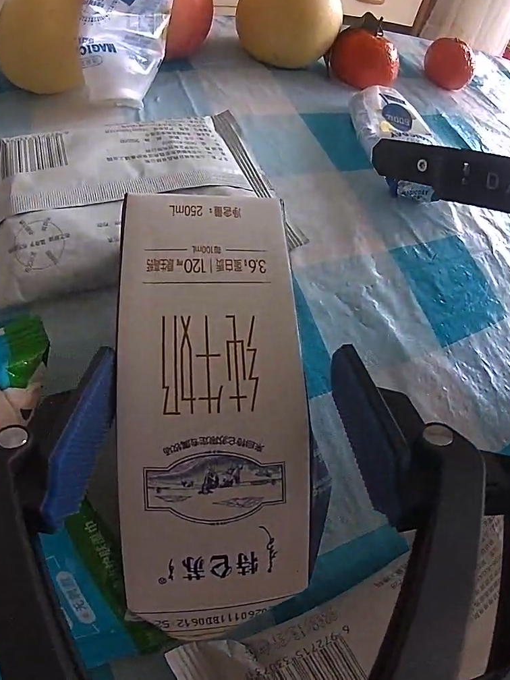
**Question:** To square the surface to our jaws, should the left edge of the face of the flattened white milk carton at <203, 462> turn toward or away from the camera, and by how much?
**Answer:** Turn it 6° away from the camera

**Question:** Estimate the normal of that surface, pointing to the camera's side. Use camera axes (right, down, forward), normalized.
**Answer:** [0.17, -0.24, -0.96]

